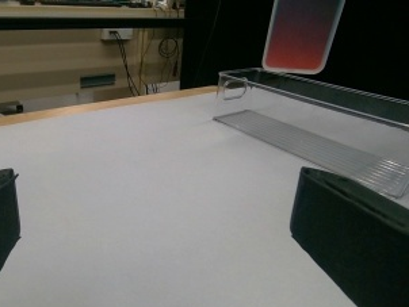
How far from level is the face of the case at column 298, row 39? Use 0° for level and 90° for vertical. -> 85 degrees
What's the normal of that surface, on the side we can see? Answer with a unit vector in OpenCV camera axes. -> [-0.15, 0.34, -0.93]
